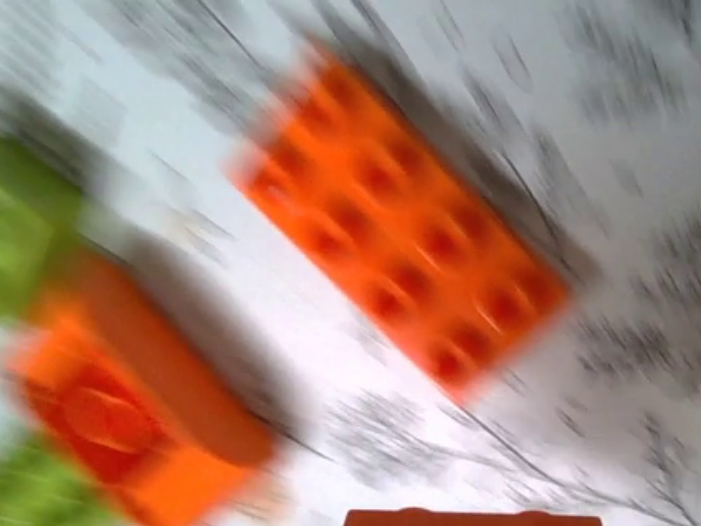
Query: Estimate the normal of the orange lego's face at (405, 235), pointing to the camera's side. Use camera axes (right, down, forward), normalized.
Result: x=-0.41, y=0.11, z=-0.91
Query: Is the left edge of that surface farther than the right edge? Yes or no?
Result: yes
